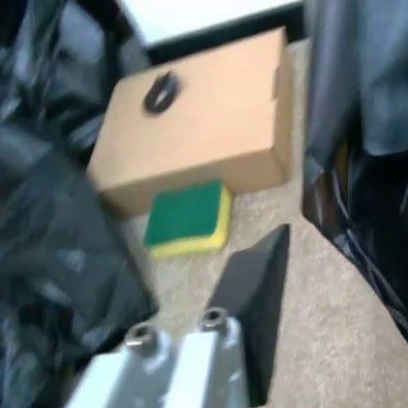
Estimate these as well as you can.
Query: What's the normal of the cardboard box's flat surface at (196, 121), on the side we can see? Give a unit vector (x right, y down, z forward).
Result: (-0.50, -0.55, -0.67)
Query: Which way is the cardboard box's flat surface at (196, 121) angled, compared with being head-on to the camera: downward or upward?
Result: up
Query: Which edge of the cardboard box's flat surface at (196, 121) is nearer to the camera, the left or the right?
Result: right
